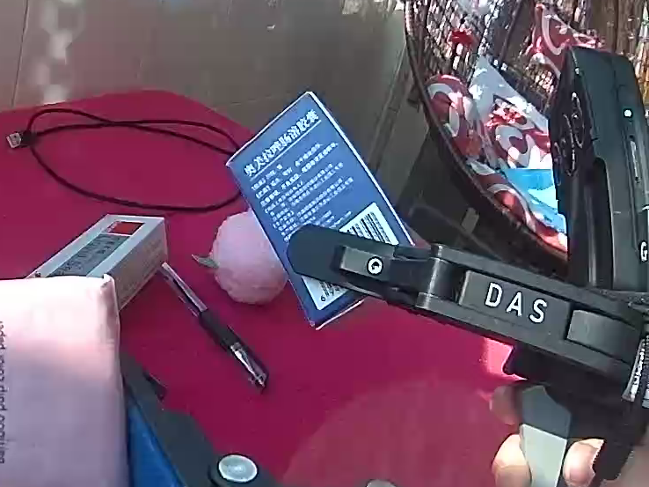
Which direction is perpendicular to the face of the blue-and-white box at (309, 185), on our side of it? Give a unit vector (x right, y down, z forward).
(-0.25, -0.17, -0.95)

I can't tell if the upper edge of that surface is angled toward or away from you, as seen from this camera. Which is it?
away from me

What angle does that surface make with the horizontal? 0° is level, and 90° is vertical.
65 deg

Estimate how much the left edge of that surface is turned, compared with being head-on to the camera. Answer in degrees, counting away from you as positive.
17

